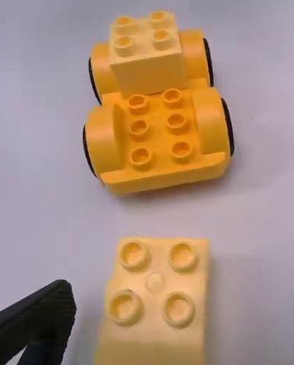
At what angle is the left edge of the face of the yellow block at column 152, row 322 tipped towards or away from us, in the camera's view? Away from us by 14 degrees
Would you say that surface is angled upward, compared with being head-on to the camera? Yes
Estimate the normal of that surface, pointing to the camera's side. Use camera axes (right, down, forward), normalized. x=-0.24, y=-0.60, z=-0.76
